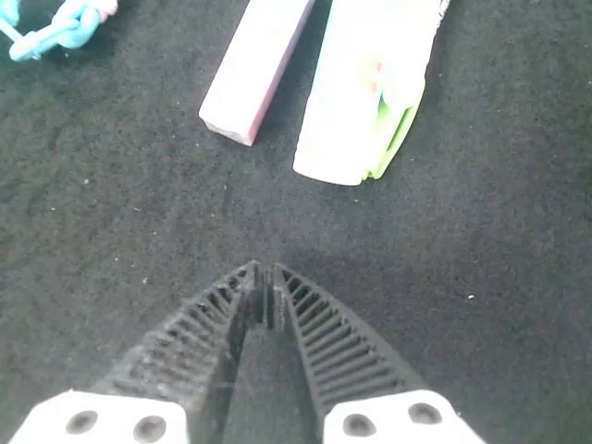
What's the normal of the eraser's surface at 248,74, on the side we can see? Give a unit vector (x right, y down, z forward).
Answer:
(-0.04, -0.04, -1.00)
